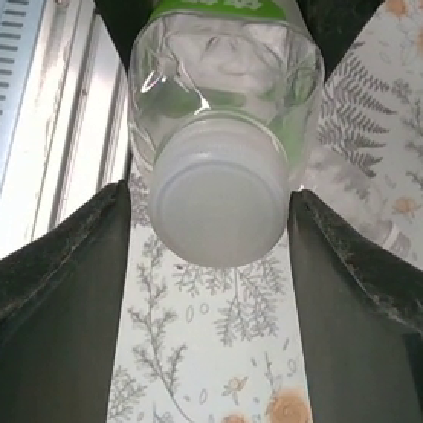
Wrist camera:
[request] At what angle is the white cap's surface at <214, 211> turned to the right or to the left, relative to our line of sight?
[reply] 3° to the right
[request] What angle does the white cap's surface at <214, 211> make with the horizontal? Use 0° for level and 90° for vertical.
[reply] 41°
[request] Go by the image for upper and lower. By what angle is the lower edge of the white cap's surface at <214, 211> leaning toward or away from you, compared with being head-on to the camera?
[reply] 30° away from me
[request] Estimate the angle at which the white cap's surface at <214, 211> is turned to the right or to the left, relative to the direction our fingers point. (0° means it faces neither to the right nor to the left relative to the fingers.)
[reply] 3° to the right
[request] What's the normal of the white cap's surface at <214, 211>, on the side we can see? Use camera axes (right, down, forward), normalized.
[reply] (0.04, 0.50, -0.87)
